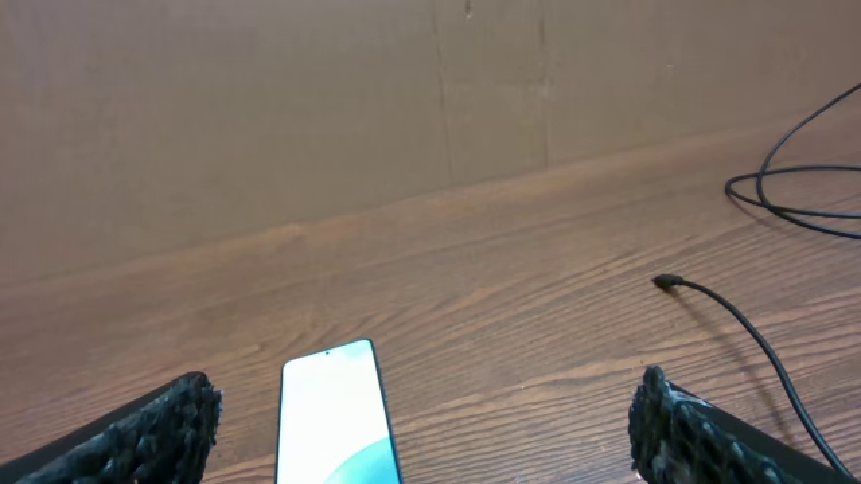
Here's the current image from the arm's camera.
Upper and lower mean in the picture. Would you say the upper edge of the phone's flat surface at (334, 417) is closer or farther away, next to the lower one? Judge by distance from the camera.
Farther away

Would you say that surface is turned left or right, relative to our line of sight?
Left

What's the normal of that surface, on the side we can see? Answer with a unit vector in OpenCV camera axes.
x=-0.17, y=-0.86, z=-0.48

